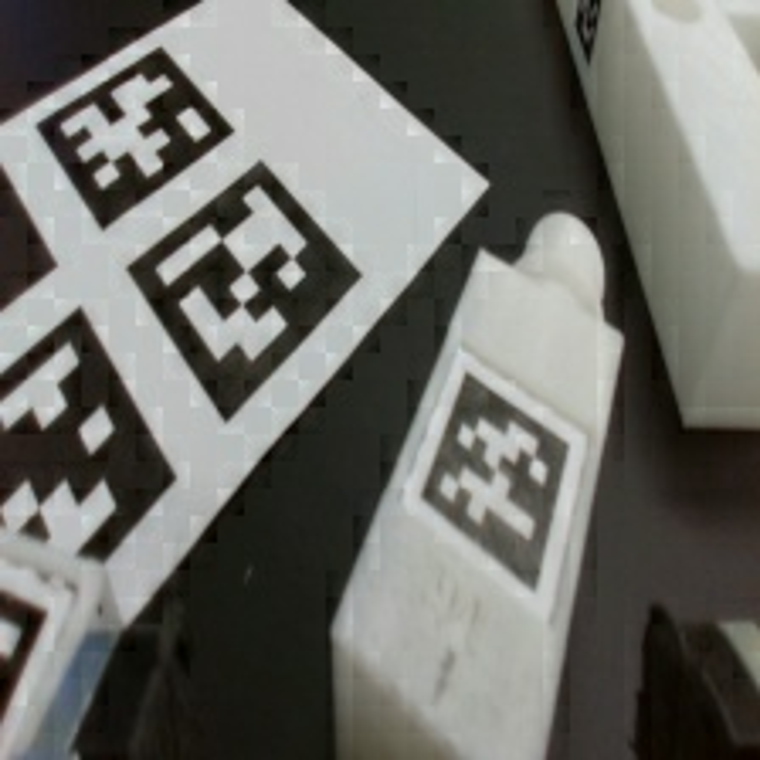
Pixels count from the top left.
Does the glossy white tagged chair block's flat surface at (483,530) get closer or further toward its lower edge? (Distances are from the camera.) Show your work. Normal (right, down, forward): x=0.03, y=-0.72, z=-0.70
Result: Closer.
